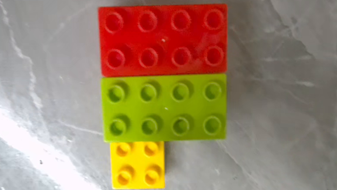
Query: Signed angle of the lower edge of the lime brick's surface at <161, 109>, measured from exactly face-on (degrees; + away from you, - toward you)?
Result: 9
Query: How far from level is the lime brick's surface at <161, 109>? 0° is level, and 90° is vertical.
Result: 0°.
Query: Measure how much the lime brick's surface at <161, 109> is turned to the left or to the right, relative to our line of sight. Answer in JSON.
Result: {"direction": "right", "degrees": 1}
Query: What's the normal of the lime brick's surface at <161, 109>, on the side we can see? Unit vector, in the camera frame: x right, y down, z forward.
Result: (0.04, 0.10, -0.99)
